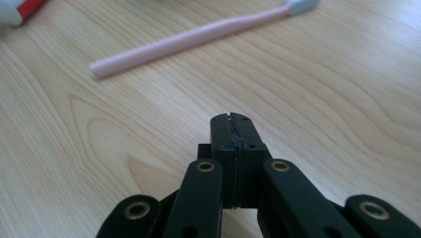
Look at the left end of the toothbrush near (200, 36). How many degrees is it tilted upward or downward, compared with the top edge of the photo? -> Downward by 17 deg
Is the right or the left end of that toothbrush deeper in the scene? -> The right end
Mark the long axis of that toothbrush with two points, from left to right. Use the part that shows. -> (91, 70) and (318, 0)
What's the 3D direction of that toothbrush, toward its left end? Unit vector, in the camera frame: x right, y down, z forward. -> [-0.94, 0.33, -0.10]
